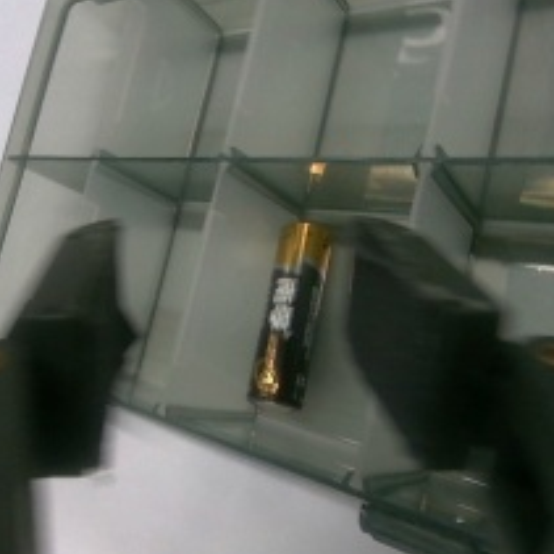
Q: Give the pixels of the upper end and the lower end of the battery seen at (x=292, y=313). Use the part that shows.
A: (x=306, y=221) and (x=277, y=407)
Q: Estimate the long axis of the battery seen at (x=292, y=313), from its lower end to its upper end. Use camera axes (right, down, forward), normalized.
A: (0.16, -0.98, 0.14)
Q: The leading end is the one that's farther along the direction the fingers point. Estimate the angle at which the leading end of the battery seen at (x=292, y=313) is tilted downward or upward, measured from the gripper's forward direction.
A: Up by 66 degrees.
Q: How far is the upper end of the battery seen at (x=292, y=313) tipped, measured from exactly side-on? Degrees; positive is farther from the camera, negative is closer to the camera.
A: 5
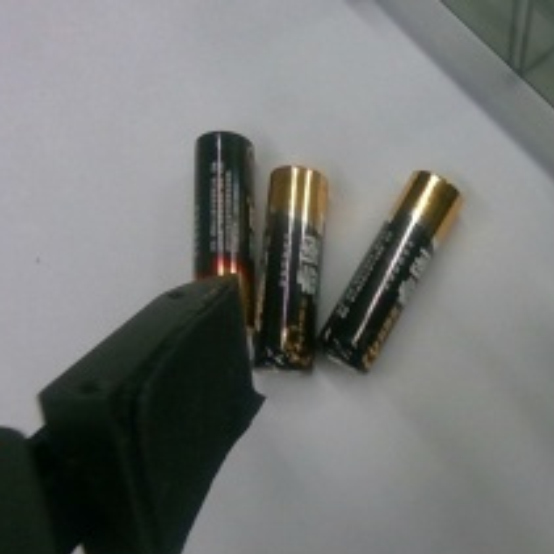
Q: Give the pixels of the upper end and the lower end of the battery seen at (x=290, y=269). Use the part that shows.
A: (x=301, y=167) and (x=279, y=370)
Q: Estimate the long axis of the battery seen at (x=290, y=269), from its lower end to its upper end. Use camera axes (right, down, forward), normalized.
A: (0.11, -0.97, 0.21)
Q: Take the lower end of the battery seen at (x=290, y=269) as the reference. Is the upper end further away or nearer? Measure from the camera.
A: Further away.
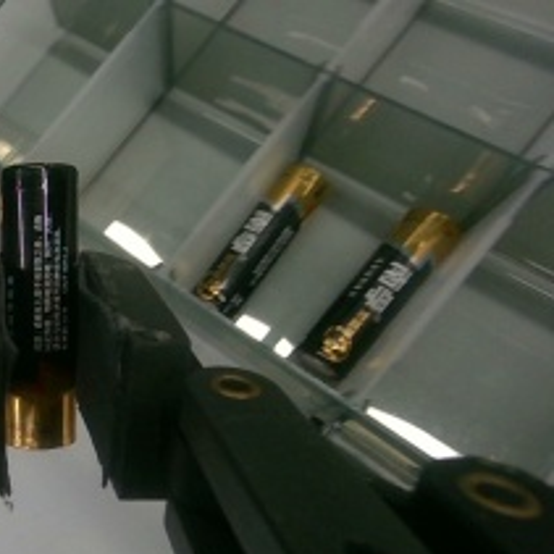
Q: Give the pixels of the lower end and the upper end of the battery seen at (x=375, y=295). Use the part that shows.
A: (x=314, y=370) and (x=442, y=212)
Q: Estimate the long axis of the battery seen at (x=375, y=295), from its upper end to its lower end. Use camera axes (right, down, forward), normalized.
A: (-0.56, 0.77, -0.29)
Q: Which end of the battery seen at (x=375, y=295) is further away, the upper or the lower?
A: Upper.
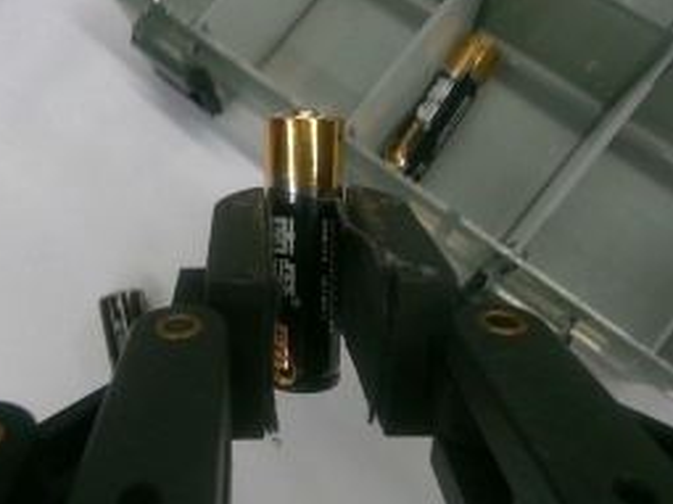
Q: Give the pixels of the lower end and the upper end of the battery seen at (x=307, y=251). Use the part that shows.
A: (x=310, y=391) and (x=303, y=111)
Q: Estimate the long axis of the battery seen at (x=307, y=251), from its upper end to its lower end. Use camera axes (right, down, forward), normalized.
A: (0.02, 0.99, 0.15)
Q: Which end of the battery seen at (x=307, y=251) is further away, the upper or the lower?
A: Lower.
